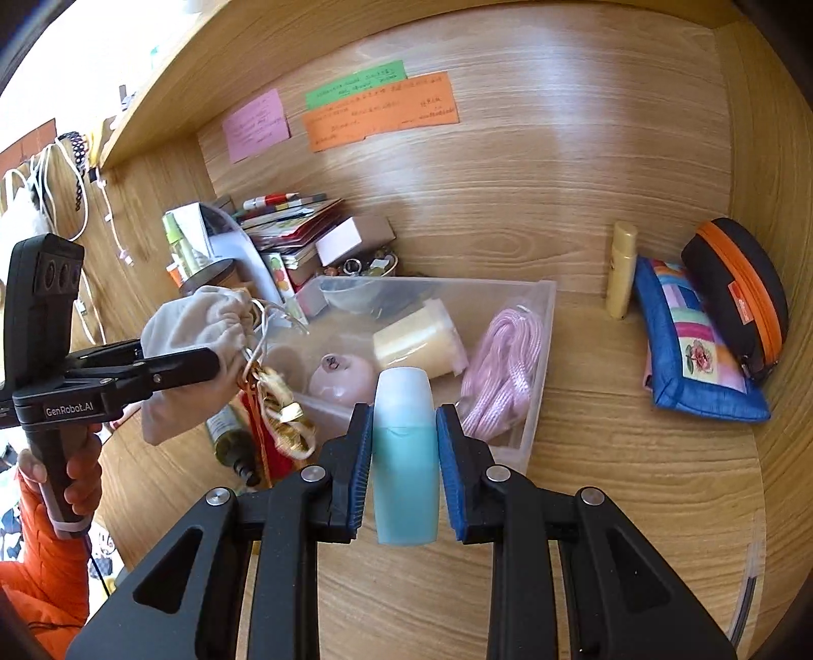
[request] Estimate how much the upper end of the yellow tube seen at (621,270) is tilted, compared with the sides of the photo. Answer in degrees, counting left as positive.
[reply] -6
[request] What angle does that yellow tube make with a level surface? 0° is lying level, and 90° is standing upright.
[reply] 88 degrees.
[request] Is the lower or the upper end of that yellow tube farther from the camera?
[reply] Lower.
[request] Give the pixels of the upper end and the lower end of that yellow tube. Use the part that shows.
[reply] (624,222) and (614,319)
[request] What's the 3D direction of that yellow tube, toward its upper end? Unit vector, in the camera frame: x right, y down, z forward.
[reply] (-0.22, -0.80, -0.55)
